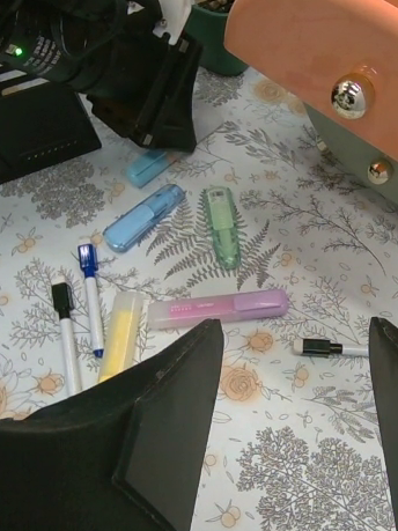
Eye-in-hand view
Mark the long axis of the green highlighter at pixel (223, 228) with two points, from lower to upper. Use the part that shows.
(230, 269) and (216, 187)
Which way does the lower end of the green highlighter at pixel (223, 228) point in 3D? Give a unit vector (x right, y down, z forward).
(0.13, 0.92, -0.37)
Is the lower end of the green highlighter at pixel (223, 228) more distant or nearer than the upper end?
nearer
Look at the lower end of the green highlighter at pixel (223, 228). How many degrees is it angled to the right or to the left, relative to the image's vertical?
right by 10 degrees
